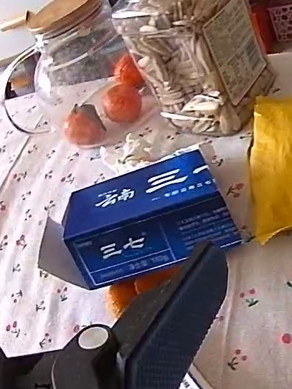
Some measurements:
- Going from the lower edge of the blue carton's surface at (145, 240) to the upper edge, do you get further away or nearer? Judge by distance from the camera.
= Nearer
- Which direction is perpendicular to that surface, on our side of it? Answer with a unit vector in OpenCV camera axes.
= (-0.04, 0.37, -0.93)
